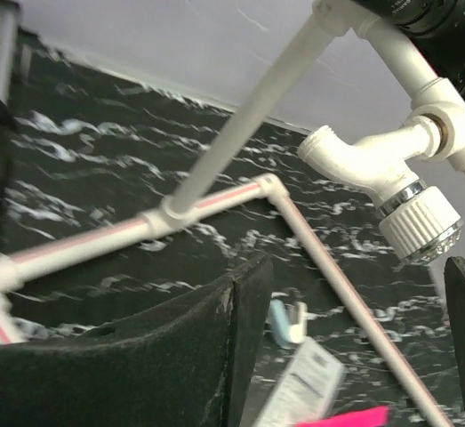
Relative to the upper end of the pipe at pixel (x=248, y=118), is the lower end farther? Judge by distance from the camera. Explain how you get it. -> Ends: lower (x=174, y=213); upper (x=323, y=24)
Axis, upper to lower (right, down, forward): x=-0.44, y=0.48, z=0.76
Result: Yes.
